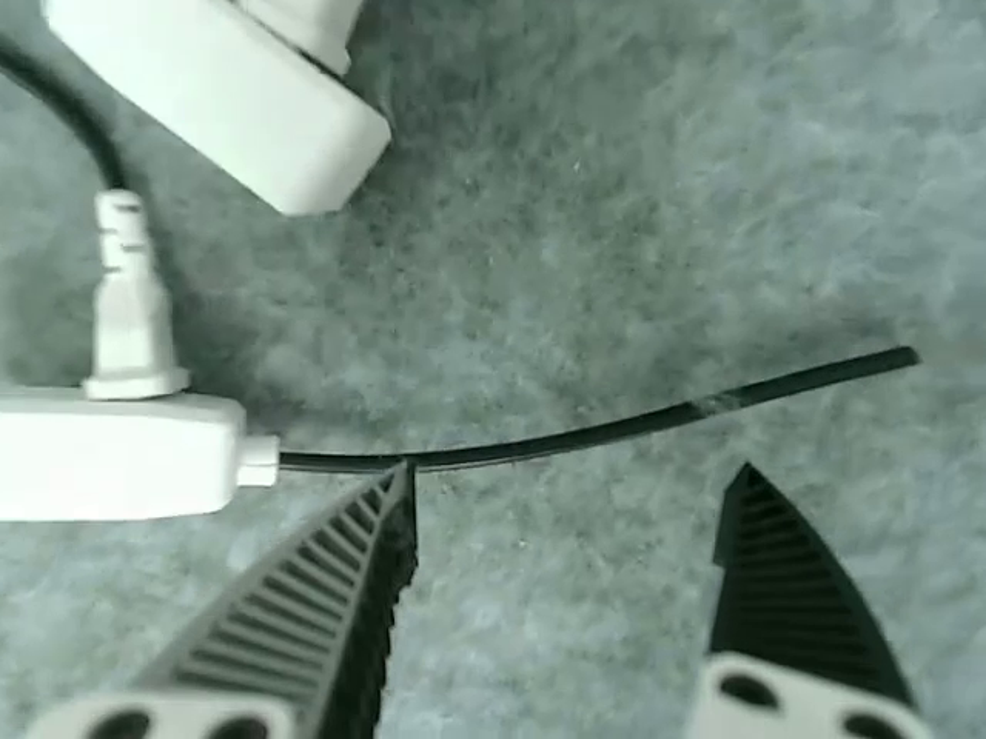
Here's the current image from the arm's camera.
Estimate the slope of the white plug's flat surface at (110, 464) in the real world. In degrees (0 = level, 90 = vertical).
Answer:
12°
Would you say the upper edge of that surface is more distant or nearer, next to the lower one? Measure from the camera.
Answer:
nearer
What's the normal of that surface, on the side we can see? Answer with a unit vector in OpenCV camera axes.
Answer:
(0.20, 0.22, -0.95)
